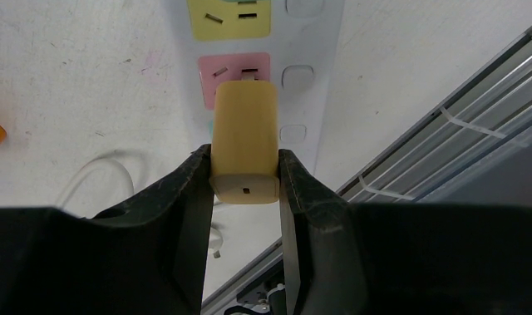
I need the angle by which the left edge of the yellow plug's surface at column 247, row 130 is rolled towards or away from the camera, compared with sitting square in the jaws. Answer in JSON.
{"direction": "towards", "degrees": 3}

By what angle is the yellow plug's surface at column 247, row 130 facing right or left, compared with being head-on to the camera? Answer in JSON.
{"direction": "right", "degrees": 1}

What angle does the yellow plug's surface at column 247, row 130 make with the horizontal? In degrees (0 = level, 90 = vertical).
75 degrees

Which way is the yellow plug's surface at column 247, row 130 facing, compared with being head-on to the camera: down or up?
up

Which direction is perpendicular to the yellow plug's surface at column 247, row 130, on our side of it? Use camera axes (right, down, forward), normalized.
(0.07, -0.40, -0.91)

